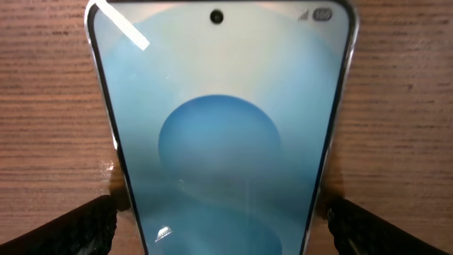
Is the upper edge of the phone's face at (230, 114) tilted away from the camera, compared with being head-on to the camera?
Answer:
nope
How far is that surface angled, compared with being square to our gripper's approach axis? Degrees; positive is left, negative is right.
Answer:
1
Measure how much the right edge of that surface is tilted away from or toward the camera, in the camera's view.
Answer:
0 degrees
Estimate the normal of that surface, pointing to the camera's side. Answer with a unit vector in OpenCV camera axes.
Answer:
(-0.02, 0.44, -0.90)
